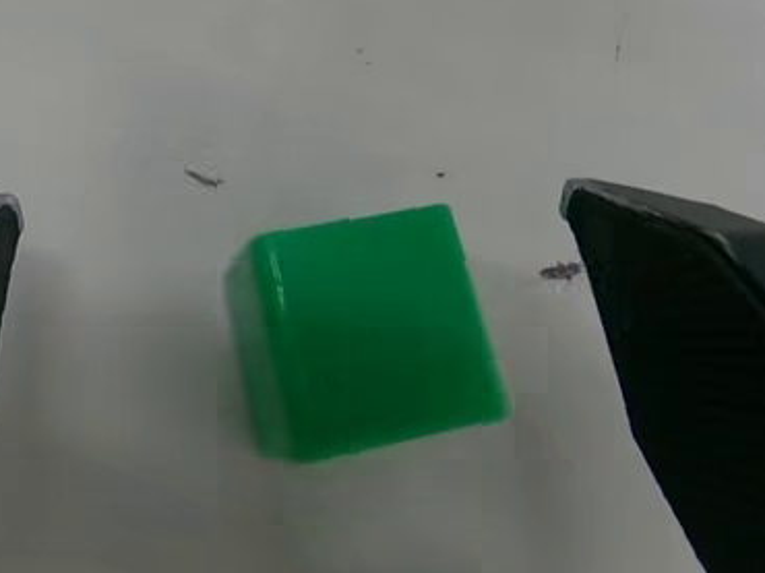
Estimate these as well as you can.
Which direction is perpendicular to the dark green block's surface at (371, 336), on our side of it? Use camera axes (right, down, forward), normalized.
x=0.27, y=-0.17, z=-0.95

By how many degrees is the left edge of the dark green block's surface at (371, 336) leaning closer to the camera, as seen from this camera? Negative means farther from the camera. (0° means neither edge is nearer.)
15

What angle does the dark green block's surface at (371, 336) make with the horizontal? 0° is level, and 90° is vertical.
2 degrees

